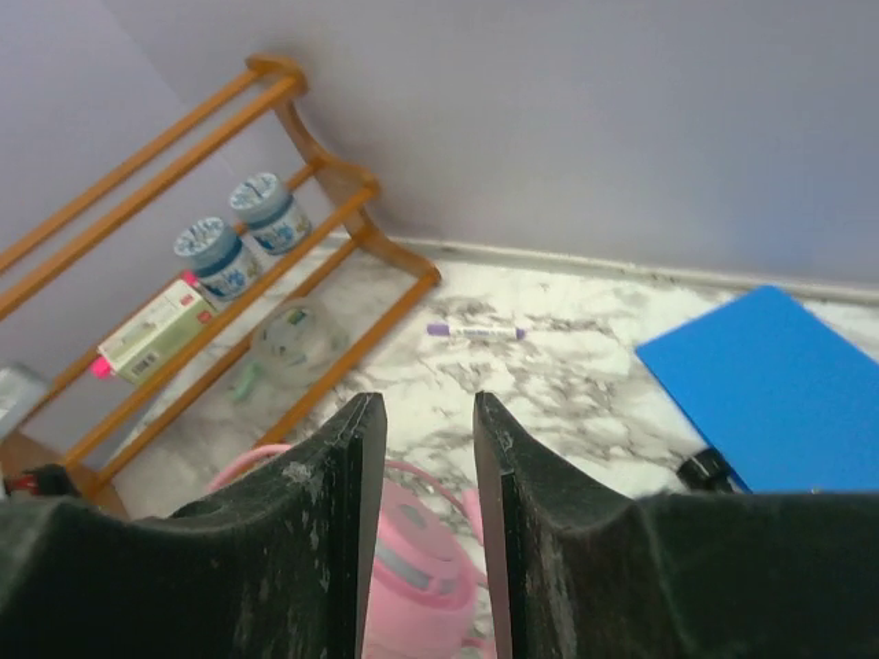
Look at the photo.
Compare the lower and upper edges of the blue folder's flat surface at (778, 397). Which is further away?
upper
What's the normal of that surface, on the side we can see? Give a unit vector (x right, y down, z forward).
(-0.36, -0.65, -0.67)
